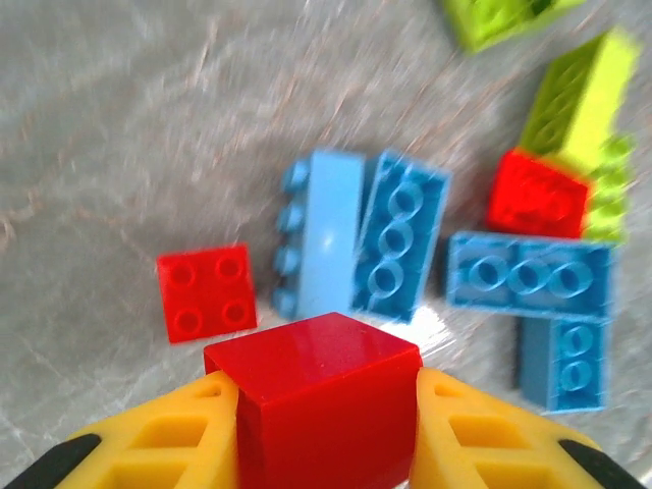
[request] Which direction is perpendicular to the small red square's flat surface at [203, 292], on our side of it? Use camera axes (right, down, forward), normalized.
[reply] (0.28, -0.03, -0.96)
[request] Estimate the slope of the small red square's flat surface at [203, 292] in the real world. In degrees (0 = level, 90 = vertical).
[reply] 1 deg
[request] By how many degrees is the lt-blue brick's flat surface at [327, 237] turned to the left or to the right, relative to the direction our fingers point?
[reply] 19 deg to the right
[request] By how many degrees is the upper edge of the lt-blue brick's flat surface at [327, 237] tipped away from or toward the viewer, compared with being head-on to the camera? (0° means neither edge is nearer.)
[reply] 2 deg away from the viewer
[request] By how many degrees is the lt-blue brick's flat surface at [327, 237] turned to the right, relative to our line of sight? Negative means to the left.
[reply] 16
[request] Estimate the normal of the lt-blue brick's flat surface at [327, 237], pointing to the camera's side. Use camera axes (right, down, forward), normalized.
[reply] (0.28, -0.02, -0.96)
